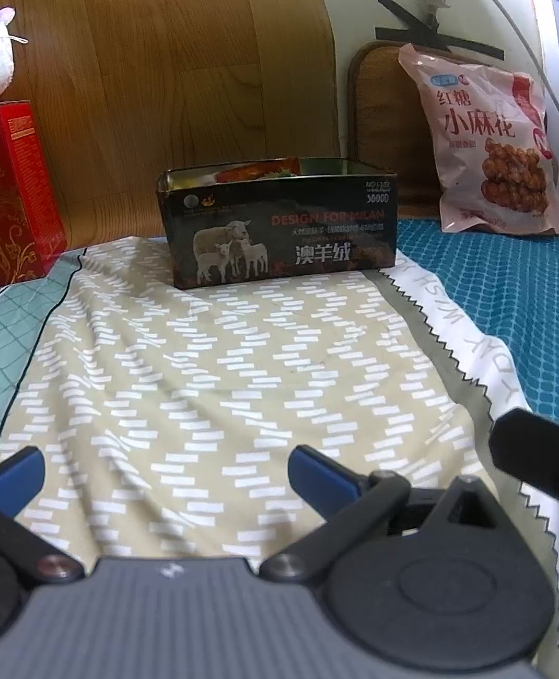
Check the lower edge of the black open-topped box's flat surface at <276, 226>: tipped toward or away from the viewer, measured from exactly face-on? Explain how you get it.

Normal (right, down, forward): [0.22, 0.53, -0.82]
Result: away from the viewer

